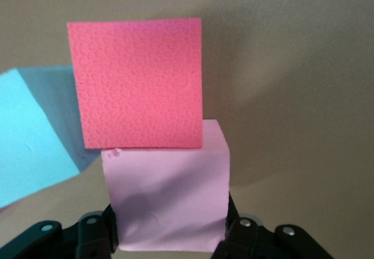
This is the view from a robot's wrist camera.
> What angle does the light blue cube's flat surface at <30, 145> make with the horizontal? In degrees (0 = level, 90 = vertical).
0 degrees
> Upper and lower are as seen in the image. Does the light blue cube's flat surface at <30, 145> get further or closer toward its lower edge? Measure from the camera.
further
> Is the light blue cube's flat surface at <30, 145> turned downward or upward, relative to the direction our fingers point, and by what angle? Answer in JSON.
{"direction": "down", "degrees": 10}
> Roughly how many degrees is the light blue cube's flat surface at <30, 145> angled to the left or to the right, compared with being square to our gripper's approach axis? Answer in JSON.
{"direction": "left", "degrees": 3}
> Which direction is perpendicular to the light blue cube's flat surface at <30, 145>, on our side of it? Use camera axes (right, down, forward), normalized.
(-0.05, 0.29, -0.96)
